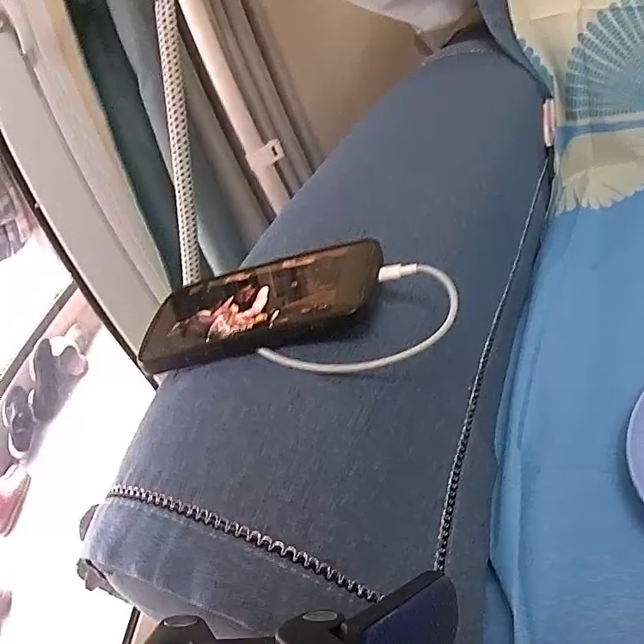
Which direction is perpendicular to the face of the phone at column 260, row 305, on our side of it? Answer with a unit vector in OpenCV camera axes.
(-0.34, -0.75, -0.56)
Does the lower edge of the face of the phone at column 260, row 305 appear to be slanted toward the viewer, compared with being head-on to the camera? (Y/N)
Y
